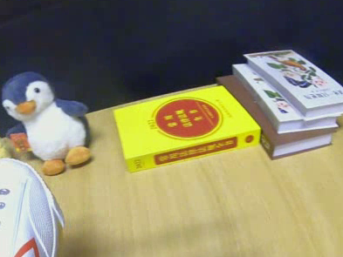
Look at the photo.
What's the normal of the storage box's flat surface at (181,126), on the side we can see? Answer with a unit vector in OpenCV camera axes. x=-0.10, y=-0.78, z=-0.62
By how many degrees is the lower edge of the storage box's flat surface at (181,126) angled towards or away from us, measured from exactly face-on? 52 degrees towards
